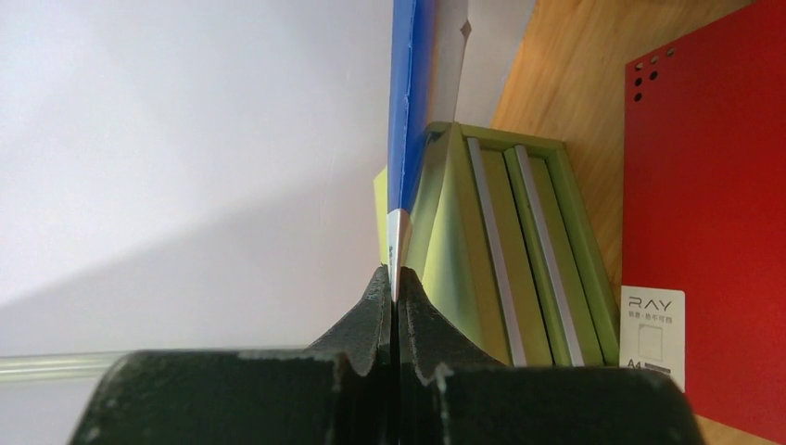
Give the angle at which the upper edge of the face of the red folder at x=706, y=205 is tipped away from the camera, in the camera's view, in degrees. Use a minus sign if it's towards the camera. 8
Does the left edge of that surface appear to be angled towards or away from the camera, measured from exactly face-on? away from the camera
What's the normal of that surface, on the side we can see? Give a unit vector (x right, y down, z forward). x=-0.93, y=-0.09, z=-0.36
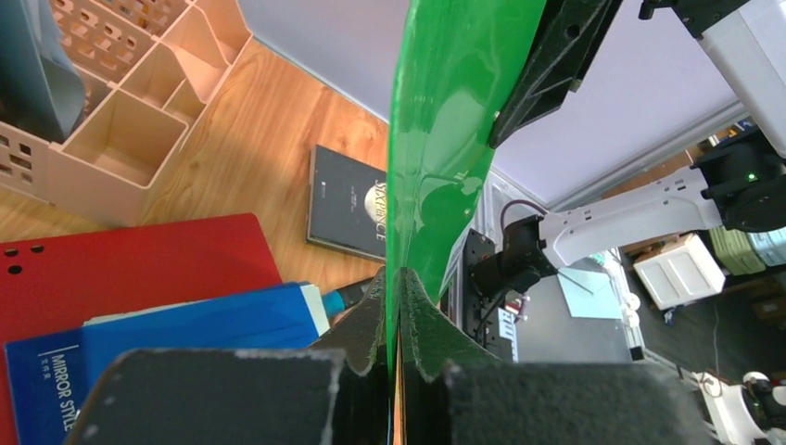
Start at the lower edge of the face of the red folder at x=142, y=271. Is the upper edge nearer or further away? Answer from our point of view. further away
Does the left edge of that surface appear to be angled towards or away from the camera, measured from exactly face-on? towards the camera
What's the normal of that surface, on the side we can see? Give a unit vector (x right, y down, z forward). x=0.59, y=-0.48, z=-0.65
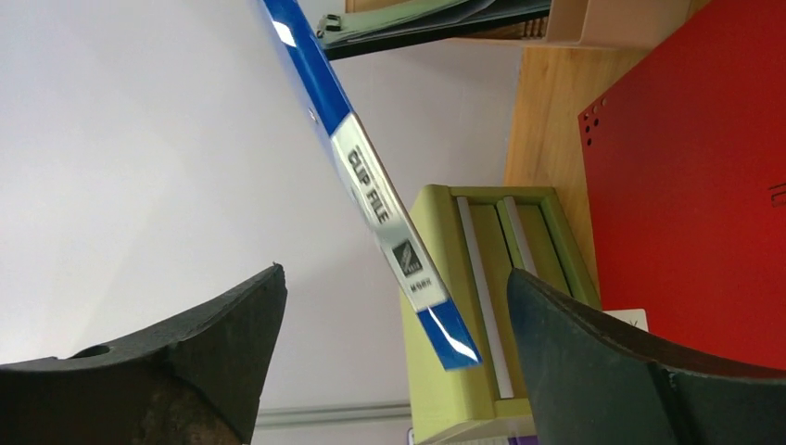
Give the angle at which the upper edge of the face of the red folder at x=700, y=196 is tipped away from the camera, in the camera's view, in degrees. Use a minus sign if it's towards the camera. 4
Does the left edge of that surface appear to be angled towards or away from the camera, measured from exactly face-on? away from the camera
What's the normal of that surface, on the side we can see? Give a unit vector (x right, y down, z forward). x=-0.99, y=-0.02, z=-0.14
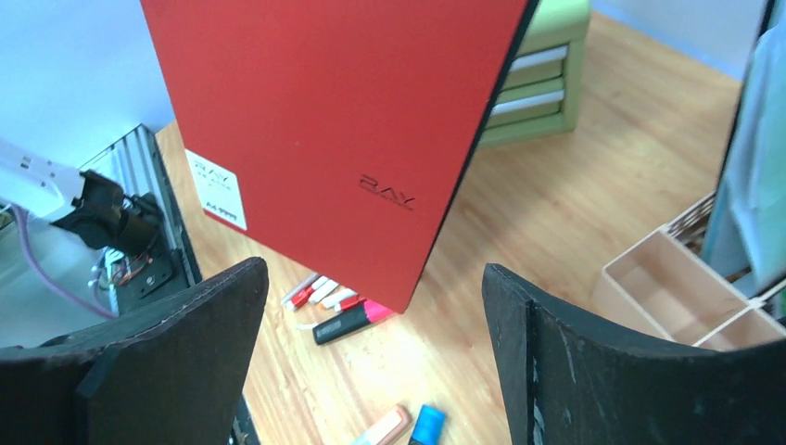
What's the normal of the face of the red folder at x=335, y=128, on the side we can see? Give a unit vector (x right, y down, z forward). x=-0.43, y=0.66, z=-0.61
